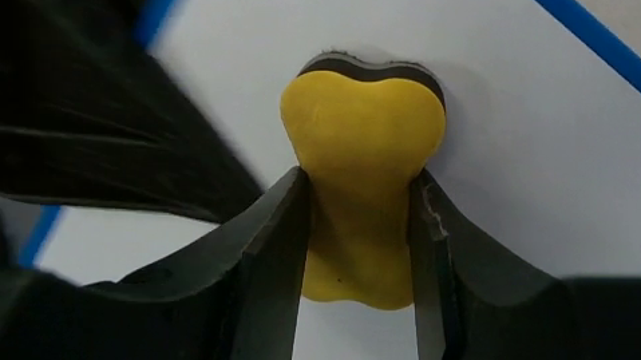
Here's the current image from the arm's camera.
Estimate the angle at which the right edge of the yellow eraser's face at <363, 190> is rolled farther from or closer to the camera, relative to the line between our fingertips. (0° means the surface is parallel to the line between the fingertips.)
closer to the camera by 3 deg

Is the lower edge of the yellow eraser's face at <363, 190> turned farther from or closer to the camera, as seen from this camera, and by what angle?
farther from the camera by 33 deg

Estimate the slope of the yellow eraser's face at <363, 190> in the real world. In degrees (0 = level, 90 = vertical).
43 deg

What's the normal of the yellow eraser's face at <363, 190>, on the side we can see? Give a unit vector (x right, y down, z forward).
x=-0.15, y=0.52, z=-0.84

